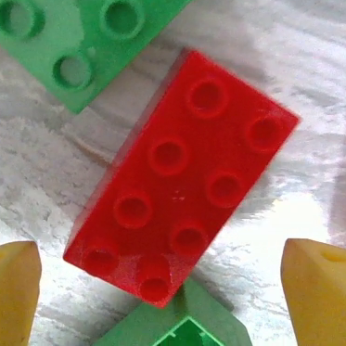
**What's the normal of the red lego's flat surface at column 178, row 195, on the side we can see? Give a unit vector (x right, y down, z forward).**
(0.06, 0.37, -0.93)

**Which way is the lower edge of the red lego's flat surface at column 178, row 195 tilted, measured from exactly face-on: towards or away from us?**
Away.

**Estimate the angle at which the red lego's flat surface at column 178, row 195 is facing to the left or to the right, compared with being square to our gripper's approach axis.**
2 degrees right.

